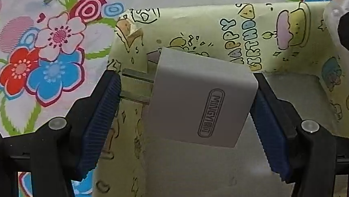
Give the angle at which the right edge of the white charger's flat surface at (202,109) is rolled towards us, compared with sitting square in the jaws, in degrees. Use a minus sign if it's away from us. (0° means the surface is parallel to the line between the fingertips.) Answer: 2
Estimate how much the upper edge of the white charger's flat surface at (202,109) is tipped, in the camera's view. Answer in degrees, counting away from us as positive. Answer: -33
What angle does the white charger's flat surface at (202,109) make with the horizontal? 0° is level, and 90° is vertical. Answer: 55°
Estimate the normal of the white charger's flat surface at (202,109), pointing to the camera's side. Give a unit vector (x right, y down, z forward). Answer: [-0.05, 0.50, -0.87]
